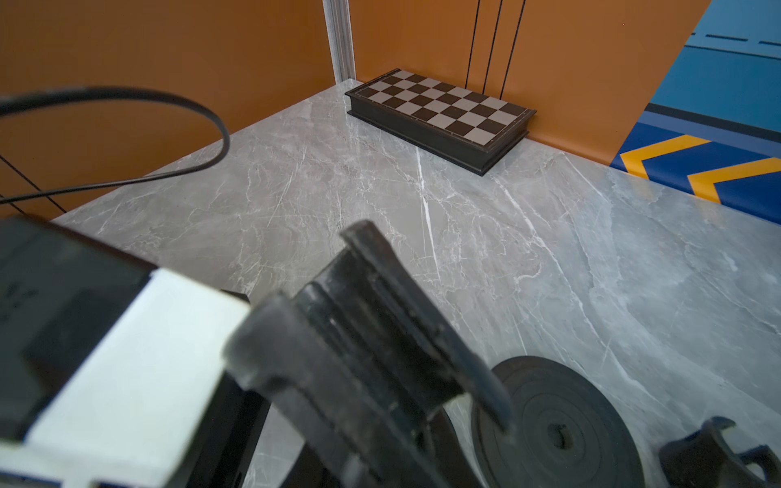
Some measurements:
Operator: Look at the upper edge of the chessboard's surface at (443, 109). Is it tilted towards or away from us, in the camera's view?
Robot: Away
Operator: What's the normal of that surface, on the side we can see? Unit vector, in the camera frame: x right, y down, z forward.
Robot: [-0.03, -0.64, -0.76]
